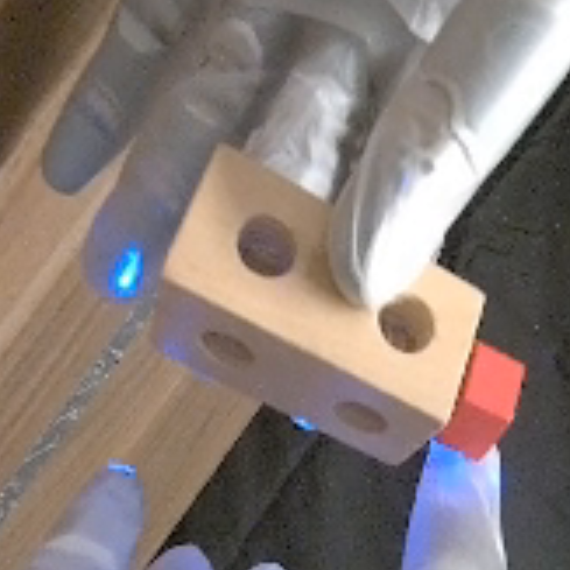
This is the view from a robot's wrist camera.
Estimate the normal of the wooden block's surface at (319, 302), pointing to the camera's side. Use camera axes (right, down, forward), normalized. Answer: x=0.11, y=-0.39, z=-0.91
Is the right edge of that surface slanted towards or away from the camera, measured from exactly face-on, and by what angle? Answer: 9° away from the camera.
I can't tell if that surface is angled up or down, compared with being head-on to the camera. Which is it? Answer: Up.
